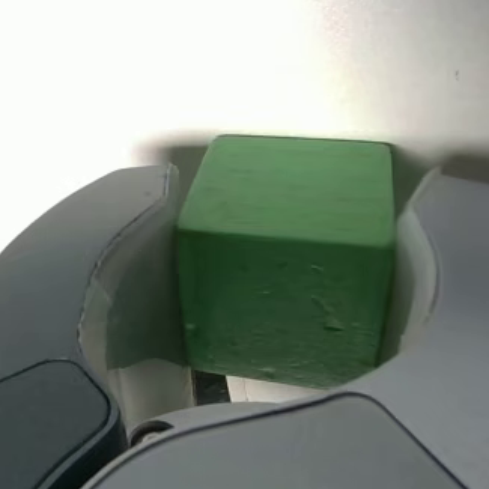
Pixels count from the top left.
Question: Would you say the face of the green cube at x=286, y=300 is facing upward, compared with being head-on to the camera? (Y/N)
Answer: N

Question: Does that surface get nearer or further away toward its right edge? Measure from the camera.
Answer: nearer

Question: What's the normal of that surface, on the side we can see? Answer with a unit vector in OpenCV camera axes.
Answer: [-0.17, 0.54, -0.83]

